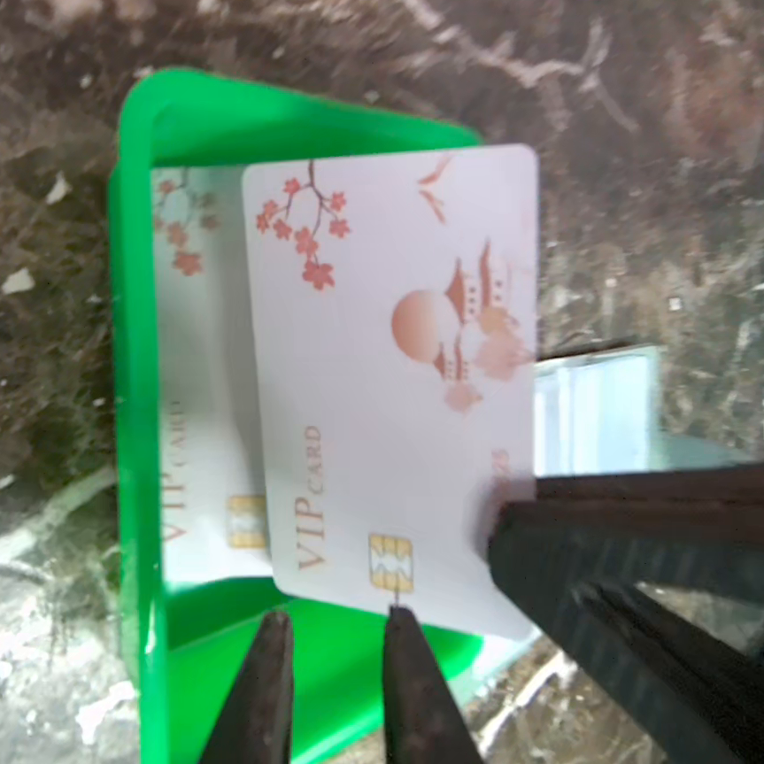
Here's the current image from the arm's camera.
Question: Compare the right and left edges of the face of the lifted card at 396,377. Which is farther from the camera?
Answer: left

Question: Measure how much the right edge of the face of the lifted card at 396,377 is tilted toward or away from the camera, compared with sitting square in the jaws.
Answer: toward by 24 degrees

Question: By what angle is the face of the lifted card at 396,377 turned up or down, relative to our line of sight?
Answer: down by 17 degrees

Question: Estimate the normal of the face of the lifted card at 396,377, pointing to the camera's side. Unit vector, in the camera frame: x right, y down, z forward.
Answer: (-0.33, 0.28, -0.90)

